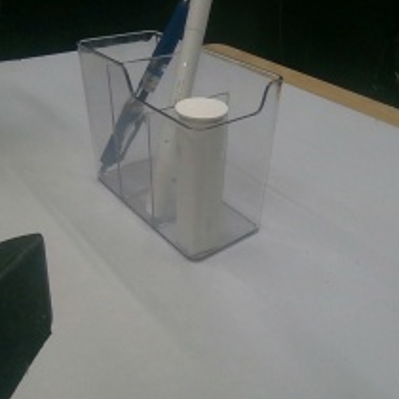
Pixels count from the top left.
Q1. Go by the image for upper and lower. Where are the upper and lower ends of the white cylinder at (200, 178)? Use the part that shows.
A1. (203, 97) and (197, 255)

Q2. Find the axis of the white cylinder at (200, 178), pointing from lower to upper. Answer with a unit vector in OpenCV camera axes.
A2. [0.03, -0.82, -0.57]

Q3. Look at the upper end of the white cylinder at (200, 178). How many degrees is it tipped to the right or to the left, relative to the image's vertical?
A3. Right by 2 deg

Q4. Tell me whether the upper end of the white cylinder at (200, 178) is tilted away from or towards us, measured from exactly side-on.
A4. Towards

